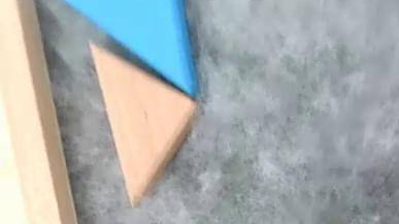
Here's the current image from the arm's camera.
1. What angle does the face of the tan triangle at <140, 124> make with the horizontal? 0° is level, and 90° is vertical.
3 degrees
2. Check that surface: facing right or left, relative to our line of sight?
left
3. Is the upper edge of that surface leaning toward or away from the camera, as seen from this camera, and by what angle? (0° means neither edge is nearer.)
away by 8 degrees
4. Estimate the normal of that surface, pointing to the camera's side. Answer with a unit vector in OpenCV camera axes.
x=-0.22, y=-0.16, z=-0.96
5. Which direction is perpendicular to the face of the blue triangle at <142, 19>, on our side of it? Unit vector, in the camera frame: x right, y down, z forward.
x=-0.24, y=-0.06, z=-0.97
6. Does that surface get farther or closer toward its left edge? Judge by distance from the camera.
farther
